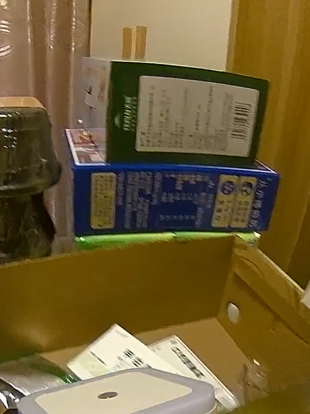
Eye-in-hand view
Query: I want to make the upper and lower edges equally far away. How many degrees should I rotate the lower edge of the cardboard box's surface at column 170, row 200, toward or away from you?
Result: Turn it toward me by 24°
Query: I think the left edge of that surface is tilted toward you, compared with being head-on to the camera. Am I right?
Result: Yes
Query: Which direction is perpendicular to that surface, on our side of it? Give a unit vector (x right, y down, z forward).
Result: [0.26, 0.40, -0.88]
